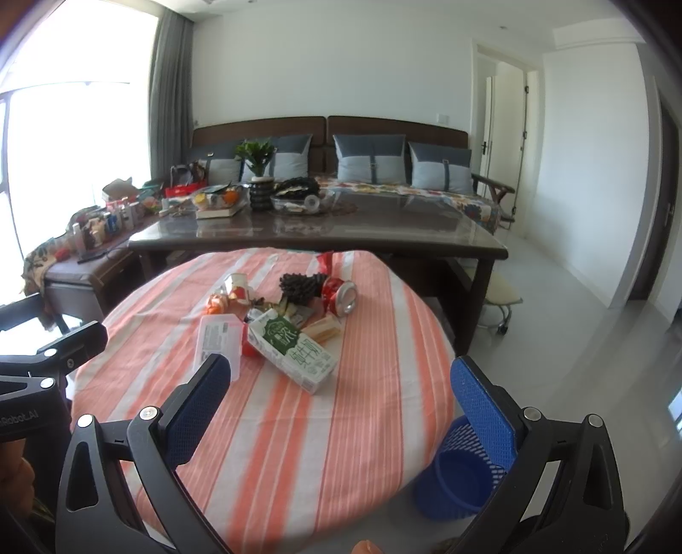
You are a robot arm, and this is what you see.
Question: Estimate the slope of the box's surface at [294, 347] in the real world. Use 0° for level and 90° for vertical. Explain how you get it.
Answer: Normal (right, down, forward): x=0.26, y=-0.70, z=-0.66
Up: x=0.02, y=-0.86, z=-0.50
Result: 19°

